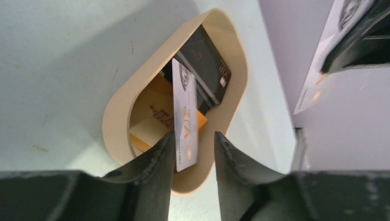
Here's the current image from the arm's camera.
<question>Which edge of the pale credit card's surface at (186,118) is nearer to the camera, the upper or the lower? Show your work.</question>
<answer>Normal (right, down, forward): x=0.94, y=-0.08, z=-0.32
Result: the lower edge</answer>
